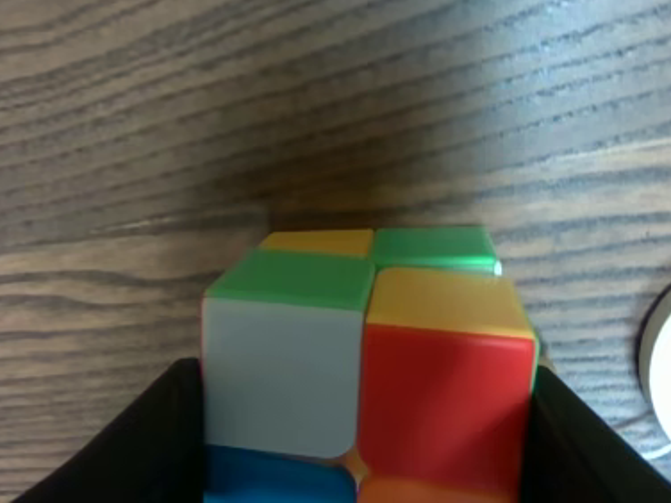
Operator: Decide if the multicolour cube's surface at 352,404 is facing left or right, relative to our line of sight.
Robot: left
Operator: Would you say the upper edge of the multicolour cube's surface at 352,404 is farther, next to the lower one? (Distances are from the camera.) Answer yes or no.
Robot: no
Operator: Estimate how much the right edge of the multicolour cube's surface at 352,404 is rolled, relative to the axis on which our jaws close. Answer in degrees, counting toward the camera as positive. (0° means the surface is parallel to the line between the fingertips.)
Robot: 6
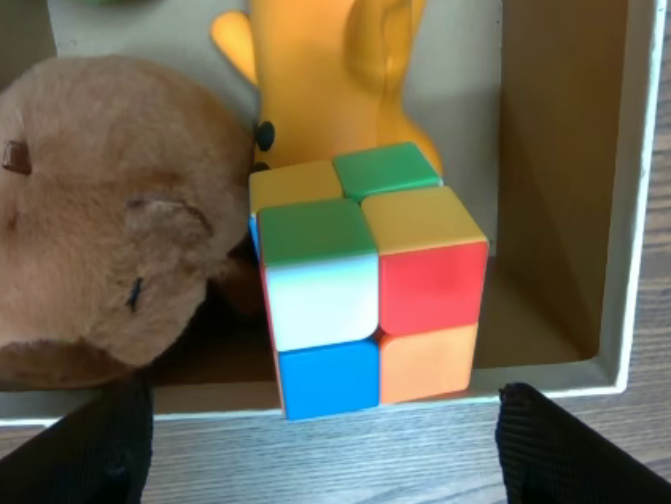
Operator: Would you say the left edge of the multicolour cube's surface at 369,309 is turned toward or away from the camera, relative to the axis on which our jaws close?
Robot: toward
